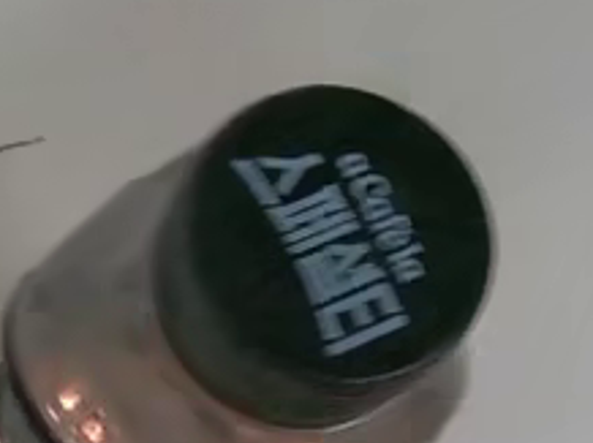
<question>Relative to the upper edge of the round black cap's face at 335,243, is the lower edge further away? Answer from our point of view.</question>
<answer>No.</answer>
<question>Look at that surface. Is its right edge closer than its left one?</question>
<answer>No.</answer>
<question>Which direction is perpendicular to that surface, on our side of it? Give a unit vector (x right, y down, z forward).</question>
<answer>[0.25, -0.46, -0.85]</answer>
